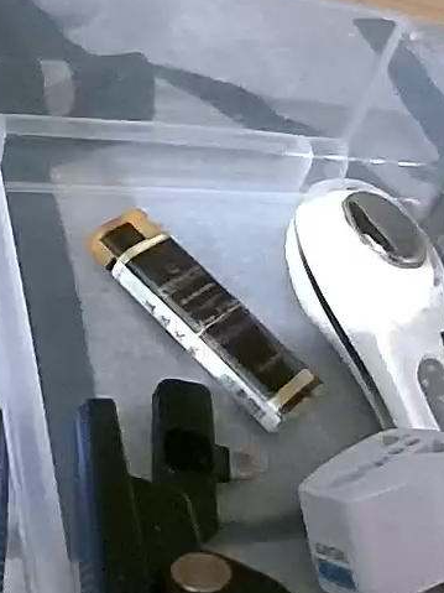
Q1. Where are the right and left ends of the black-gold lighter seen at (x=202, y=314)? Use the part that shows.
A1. (x=297, y=408) and (x=105, y=220)

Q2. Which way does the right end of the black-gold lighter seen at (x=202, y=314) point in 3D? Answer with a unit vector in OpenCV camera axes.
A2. (0.70, 0.66, -0.26)

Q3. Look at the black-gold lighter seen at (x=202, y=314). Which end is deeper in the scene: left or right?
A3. left

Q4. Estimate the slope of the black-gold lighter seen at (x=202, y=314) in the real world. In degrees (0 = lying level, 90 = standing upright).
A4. 0 deg

